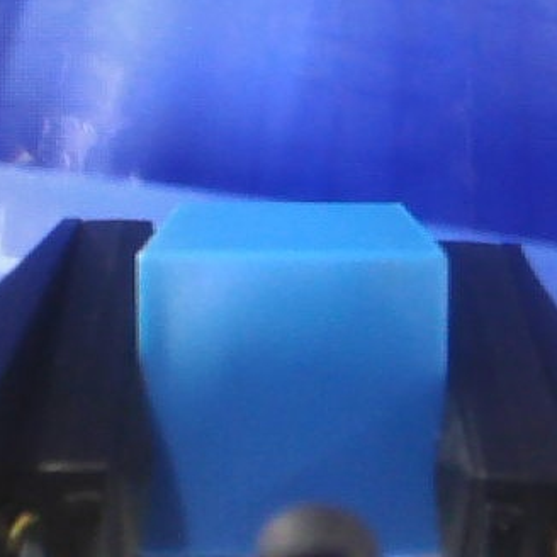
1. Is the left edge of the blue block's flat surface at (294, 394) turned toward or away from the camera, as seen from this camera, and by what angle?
4 degrees toward the camera
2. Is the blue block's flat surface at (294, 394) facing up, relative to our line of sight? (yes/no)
No
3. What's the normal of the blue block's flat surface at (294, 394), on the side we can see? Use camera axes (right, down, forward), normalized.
x=0.04, y=0.31, z=-0.95
